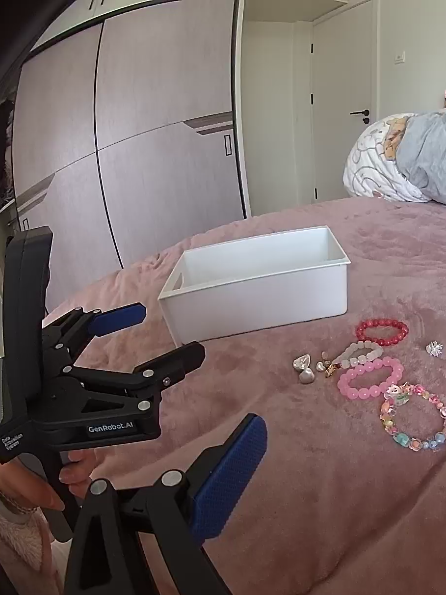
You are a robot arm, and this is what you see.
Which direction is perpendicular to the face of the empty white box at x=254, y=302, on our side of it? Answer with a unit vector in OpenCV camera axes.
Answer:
[-0.07, 0.57, -0.82]
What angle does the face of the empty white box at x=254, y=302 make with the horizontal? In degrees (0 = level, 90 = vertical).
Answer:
80 deg
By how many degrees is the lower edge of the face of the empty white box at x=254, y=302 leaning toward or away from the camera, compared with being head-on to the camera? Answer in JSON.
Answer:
{"direction": "away", "degrees": 36}
